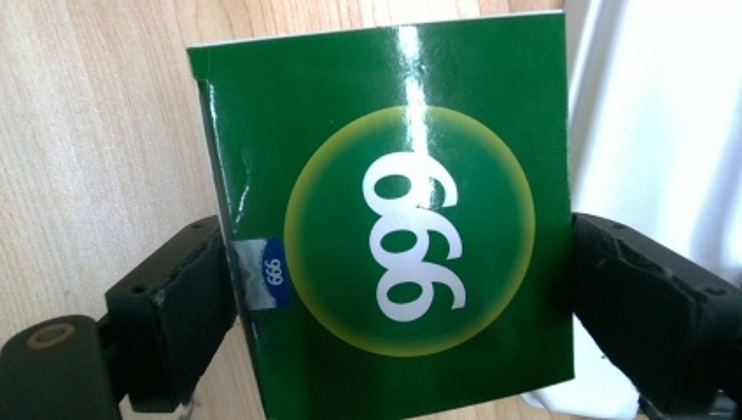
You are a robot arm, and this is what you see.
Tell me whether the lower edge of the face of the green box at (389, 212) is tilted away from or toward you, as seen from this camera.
Away.
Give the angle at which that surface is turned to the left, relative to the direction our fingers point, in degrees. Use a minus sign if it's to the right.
-7
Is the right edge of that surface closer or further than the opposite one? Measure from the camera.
Further.
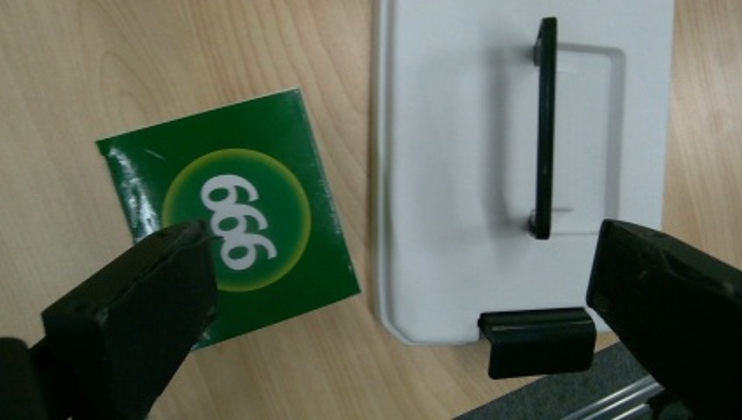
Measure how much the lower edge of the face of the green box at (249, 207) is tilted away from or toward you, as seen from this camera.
3° away.
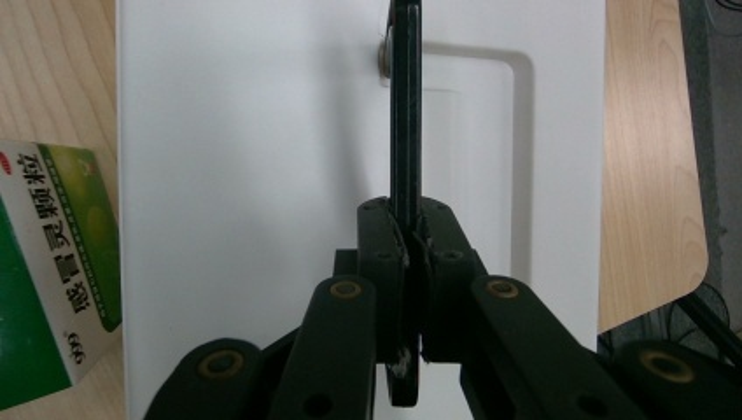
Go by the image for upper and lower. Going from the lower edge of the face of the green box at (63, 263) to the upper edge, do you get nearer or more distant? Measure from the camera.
More distant.
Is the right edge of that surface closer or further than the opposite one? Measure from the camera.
Further.
